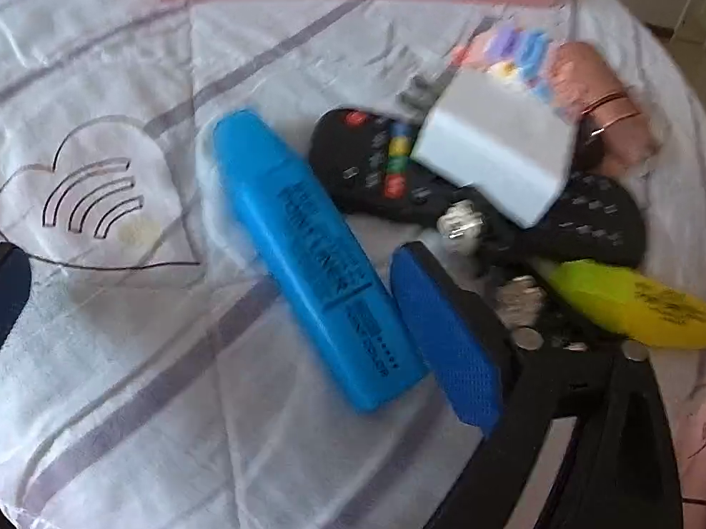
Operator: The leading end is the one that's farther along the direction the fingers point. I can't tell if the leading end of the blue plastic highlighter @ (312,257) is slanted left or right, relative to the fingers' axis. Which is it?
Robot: Left.
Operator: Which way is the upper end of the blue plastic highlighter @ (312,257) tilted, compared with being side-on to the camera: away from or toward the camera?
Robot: Away.
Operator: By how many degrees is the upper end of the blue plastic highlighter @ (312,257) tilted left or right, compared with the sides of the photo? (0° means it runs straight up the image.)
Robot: Left by 31°.
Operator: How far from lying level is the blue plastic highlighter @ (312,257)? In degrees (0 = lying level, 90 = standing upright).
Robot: 4°.
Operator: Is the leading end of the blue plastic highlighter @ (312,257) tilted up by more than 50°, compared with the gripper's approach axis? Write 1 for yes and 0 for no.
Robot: 0
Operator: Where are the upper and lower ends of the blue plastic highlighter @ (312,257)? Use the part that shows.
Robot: (225,116) and (396,396)
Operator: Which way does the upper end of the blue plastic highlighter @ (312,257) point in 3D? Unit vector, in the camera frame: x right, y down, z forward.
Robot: (-0.54, -0.83, 0.16)
